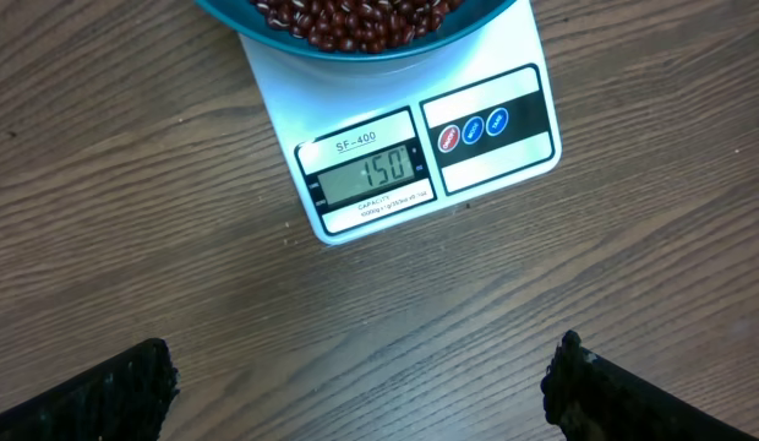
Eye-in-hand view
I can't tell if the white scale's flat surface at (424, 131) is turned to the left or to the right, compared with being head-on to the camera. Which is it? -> to the right
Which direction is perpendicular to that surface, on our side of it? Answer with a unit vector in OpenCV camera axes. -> x=0.09, y=0.25, z=-0.97
